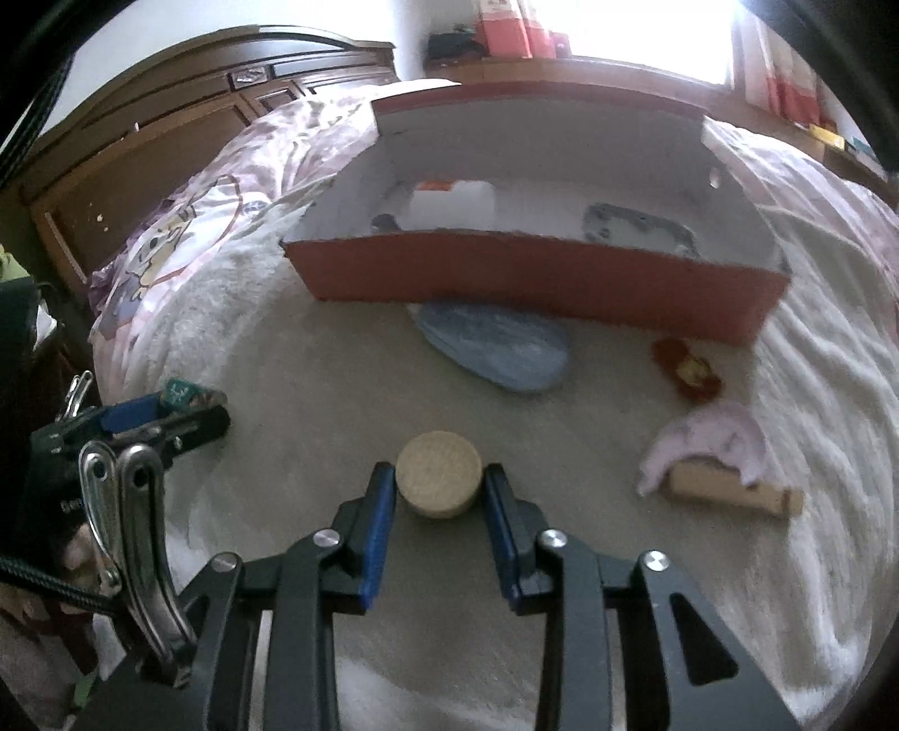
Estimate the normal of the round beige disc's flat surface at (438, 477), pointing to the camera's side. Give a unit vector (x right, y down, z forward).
(-0.04, -0.58, -0.81)
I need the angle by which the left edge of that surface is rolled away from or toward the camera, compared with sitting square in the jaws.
5 deg away
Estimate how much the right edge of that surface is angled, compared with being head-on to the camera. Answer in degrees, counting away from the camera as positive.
-4
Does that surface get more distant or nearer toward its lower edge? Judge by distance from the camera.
nearer
